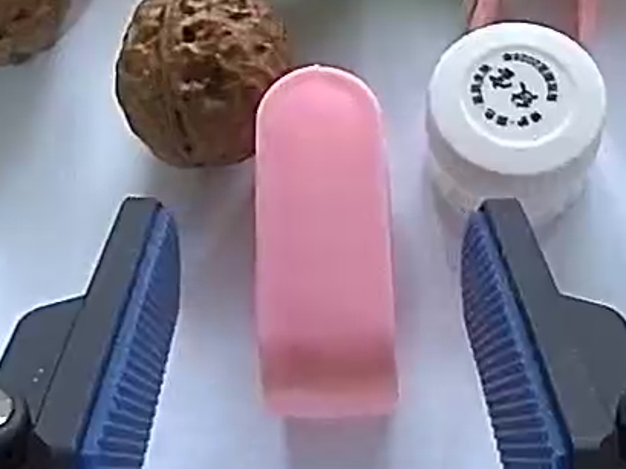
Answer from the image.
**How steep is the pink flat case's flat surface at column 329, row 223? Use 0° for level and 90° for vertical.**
7°

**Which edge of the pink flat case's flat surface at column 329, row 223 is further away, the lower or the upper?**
upper

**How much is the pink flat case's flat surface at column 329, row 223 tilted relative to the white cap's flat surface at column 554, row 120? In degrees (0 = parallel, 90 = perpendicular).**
4°

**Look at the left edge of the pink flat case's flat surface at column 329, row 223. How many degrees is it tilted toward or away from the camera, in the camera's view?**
away by 5°

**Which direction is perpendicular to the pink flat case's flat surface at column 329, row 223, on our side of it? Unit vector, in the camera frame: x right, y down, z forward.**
[-0.09, -0.28, -0.96]

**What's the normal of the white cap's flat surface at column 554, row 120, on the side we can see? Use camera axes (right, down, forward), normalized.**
[-0.10, -0.35, -0.93]

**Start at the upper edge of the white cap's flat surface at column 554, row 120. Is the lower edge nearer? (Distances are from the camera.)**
yes

